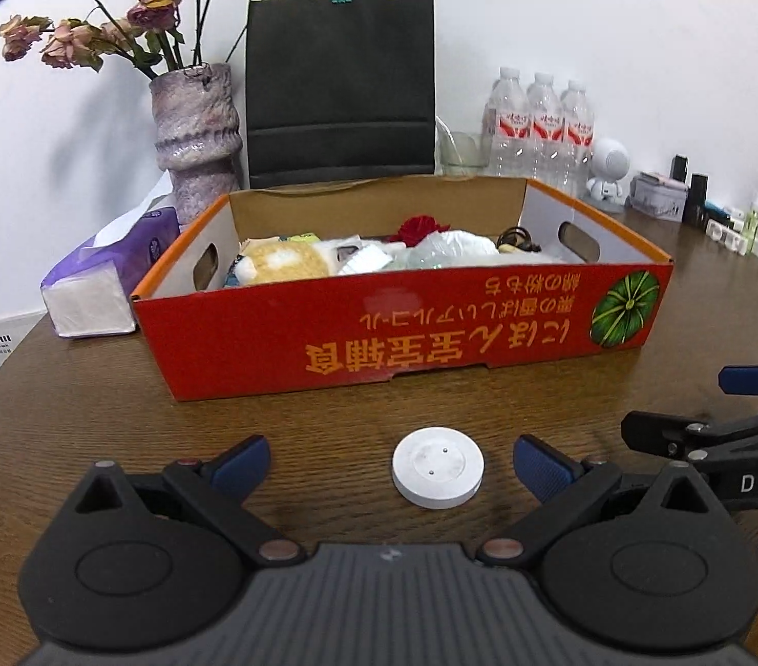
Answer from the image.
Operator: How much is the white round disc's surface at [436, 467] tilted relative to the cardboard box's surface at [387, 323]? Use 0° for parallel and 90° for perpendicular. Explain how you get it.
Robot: Normal (right, down, forward): (-0.03, -0.79, -0.61)
Other normal: (0.13, 0.60, -0.79)
Result: 89 deg
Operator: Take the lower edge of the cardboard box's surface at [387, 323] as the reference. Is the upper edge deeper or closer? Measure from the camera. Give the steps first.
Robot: Normal (right, down, forward): (0.13, 0.60, -0.79)
Result: closer
